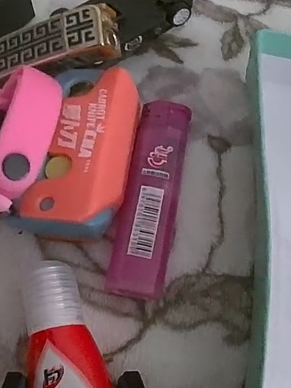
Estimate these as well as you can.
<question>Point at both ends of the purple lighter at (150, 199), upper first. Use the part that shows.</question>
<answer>(167, 101) and (130, 297)</answer>
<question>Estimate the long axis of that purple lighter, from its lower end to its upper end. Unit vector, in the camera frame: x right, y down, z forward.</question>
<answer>x=0.18, y=-0.89, z=0.43</answer>
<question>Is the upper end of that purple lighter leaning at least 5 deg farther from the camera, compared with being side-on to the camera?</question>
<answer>yes</answer>
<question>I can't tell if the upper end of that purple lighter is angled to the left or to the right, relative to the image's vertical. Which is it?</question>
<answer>right</answer>
